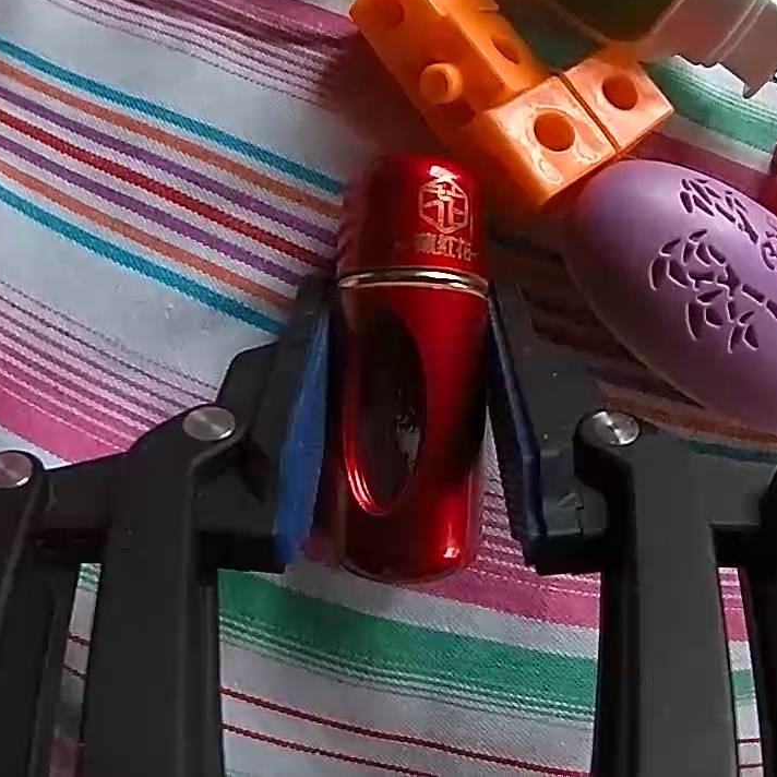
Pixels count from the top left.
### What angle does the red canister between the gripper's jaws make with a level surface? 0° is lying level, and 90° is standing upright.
4°.

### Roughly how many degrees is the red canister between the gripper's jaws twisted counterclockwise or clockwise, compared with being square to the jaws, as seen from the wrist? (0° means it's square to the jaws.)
Clockwise by 2°.

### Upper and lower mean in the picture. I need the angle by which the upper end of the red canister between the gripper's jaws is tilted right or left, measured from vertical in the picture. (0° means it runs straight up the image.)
Right by 2°.

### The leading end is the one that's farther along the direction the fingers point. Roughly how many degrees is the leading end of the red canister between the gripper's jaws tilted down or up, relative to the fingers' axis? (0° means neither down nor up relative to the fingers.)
Up by 53°.

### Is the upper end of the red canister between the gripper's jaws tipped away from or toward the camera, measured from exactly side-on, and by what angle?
Away from the camera by 1°.

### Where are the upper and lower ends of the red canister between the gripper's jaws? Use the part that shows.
(415, 155) and (403, 581)

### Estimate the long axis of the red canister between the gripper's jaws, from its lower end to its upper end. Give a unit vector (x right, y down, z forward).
x=0.03, y=-1.00, z=-0.01

